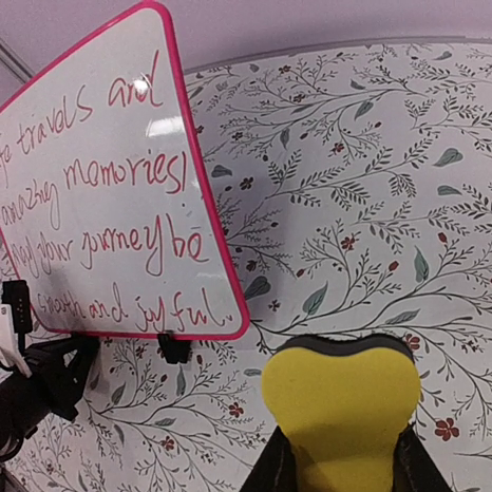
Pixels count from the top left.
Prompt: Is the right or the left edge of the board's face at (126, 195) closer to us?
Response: the right edge

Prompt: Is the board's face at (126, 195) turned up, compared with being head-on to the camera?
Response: no

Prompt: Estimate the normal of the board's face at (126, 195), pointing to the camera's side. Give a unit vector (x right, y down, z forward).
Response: [-0.40, 0.36, -0.84]

